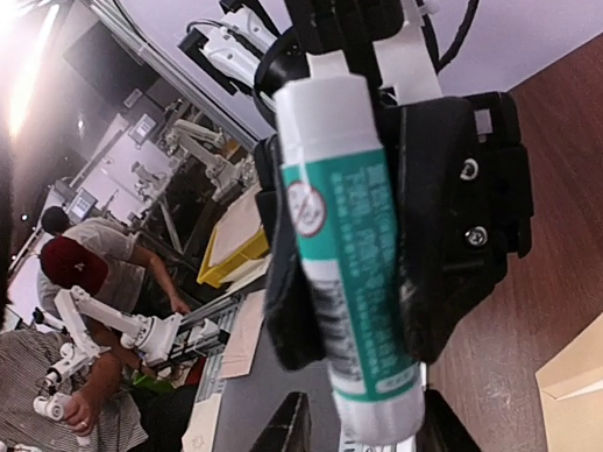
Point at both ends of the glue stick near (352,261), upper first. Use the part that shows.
(320,76) and (385,445)
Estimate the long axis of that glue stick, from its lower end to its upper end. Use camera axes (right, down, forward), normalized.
x=-0.18, y=-0.97, z=-0.16
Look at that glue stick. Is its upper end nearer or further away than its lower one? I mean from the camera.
Nearer
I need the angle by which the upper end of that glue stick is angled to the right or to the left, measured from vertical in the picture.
To the left by 10°
